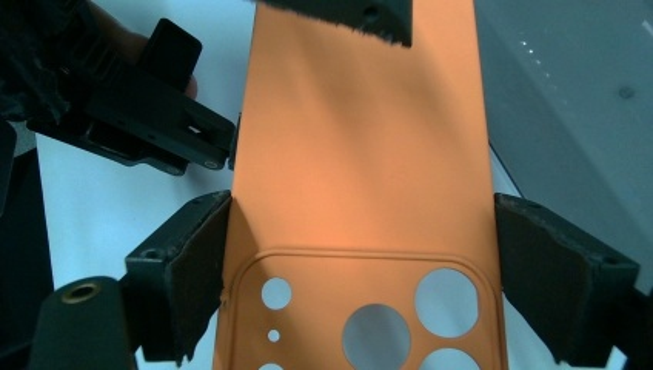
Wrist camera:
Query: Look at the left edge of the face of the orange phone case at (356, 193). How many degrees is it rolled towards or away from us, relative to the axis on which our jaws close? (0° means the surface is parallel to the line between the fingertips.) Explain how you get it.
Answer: Normal (right, down, forward): [-0.03, -0.25, -0.97]
Line between the fingertips: [1.00, 0.01, 0.01]
Result: Away by 2 deg.
